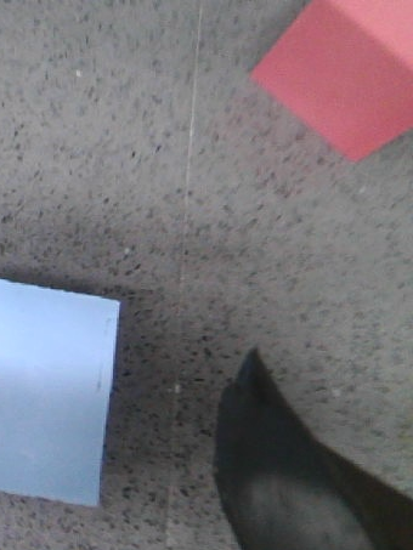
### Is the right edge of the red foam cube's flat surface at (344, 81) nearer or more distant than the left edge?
nearer

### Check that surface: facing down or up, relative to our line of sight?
down

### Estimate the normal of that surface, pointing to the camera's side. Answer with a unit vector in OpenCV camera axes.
(-0.58, 0.71, -0.39)

